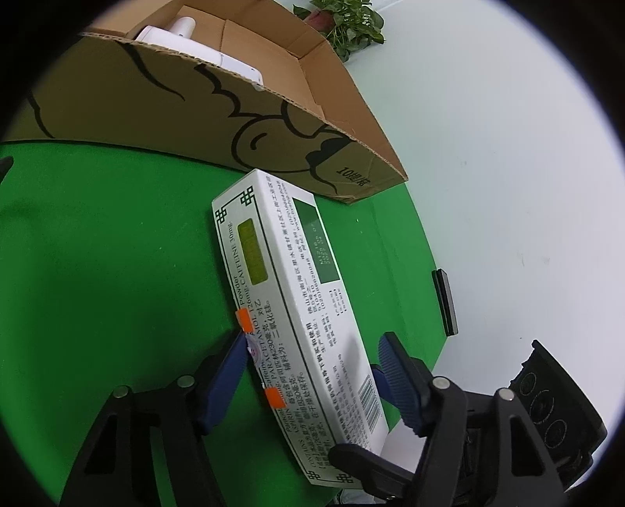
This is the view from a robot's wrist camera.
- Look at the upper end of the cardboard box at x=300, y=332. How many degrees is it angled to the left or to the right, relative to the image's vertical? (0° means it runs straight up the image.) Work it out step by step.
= Ends: upper x=258, y=169; lower x=352, y=489
Result: 16 deg left
